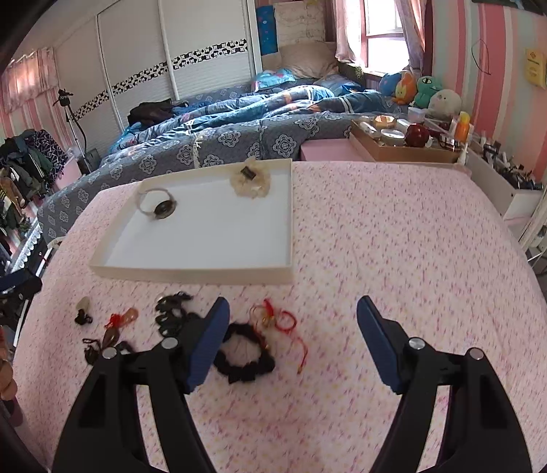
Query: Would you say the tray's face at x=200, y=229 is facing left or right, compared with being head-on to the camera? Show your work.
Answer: Normal (right, down, forward): (-0.13, -0.67, -0.73)
Result: Left.
